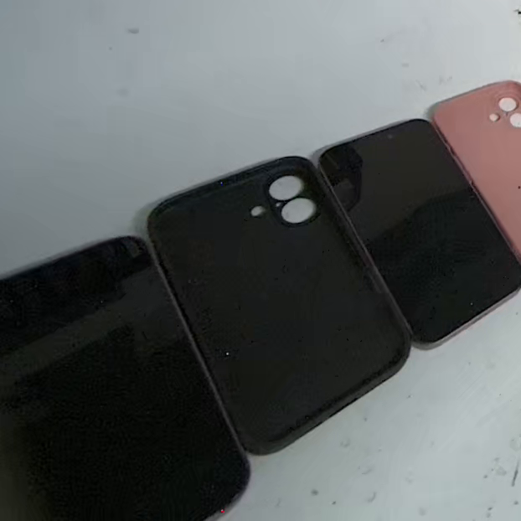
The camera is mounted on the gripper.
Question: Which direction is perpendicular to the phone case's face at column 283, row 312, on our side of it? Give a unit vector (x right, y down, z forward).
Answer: (-0.02, -0.50, -0.86)

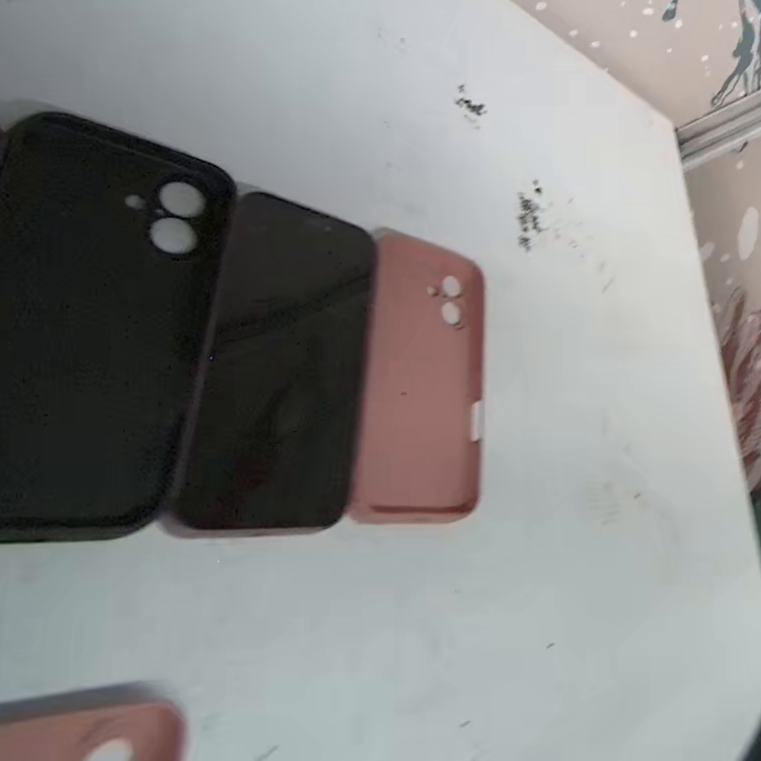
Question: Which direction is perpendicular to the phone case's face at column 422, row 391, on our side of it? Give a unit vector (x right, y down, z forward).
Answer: (0.65, -0.28, -0.71)

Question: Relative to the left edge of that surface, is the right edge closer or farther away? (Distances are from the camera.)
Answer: Farther away

